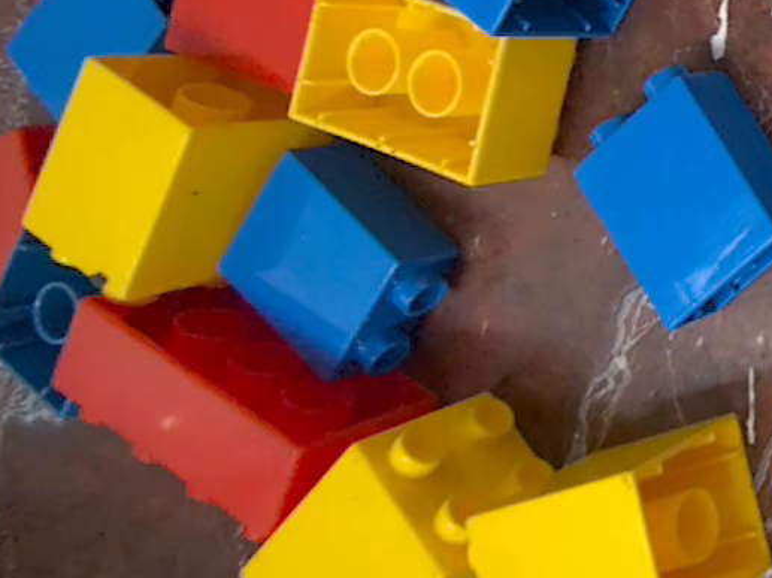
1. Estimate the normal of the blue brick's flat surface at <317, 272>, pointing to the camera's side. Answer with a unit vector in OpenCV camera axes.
(-0.74, 0.15, -0.65)
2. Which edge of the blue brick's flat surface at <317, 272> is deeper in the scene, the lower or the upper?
The lower edge
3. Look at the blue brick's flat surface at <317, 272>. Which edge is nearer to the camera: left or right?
The right edge
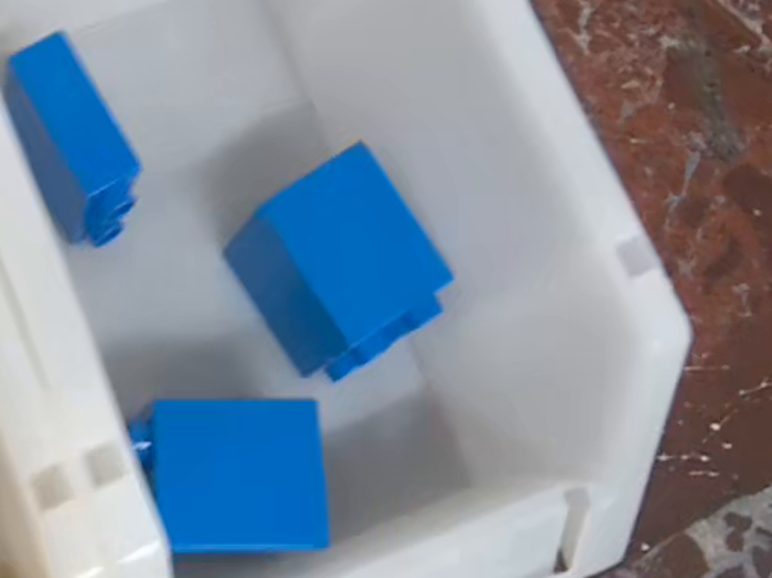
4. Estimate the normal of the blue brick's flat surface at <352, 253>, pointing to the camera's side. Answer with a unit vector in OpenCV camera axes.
(0.38, -0.29, -0.88)
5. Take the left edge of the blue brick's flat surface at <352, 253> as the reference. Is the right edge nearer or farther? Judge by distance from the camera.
Farther
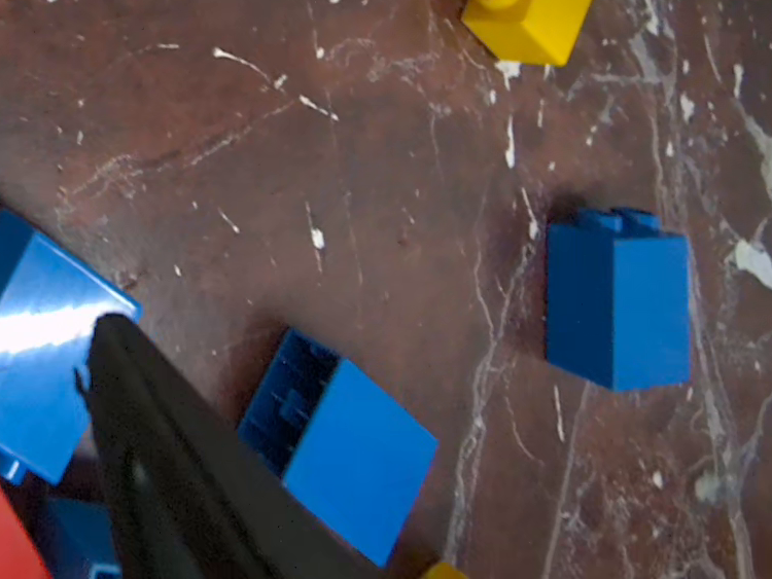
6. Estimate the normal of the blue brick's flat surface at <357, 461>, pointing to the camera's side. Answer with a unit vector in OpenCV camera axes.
(0.78, 0.26, -0.57)
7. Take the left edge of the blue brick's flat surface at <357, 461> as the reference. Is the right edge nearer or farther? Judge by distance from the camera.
Farther
